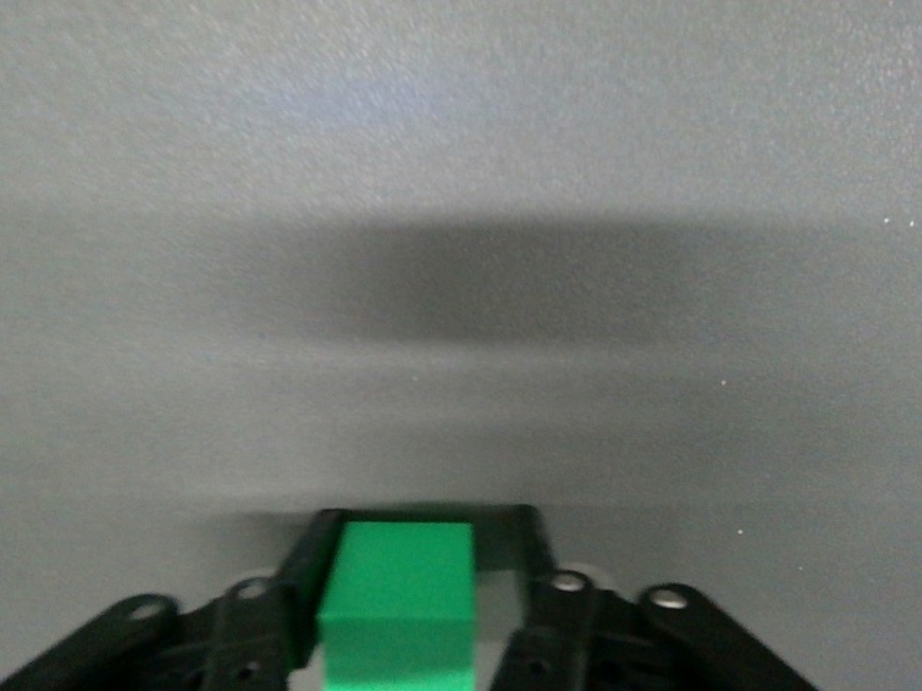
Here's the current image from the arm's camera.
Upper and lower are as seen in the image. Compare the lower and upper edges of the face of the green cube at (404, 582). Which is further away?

upper

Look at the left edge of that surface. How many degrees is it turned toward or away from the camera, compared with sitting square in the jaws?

toward by 2 degrees

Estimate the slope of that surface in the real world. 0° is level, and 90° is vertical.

89 degrees

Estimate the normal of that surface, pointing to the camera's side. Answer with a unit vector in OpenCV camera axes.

x=0.01, y=-0.95, z=-0.32

